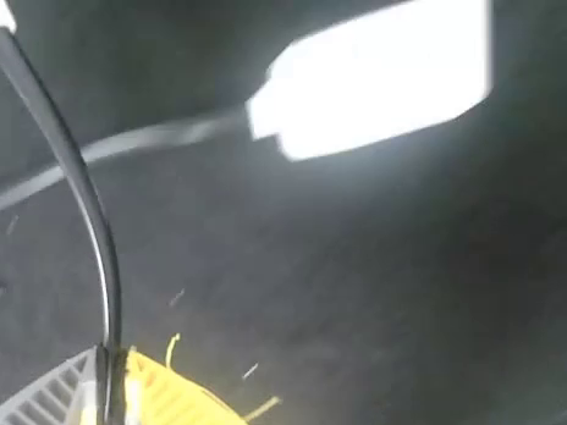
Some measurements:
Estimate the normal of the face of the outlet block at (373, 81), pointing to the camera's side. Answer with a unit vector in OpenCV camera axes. (0.12, 0.20, -0.97)
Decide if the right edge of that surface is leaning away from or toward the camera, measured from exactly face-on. away
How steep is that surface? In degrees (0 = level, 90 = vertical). 0°
